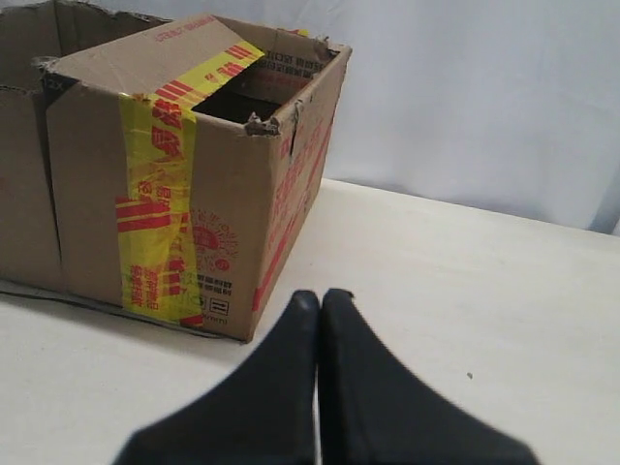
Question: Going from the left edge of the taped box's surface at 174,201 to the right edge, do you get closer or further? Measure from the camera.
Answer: Closer.

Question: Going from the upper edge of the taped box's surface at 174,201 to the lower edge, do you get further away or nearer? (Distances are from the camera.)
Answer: Further away.

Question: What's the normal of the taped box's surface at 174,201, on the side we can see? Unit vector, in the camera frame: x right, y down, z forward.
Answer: (-0.18, 0.54, -0.82)

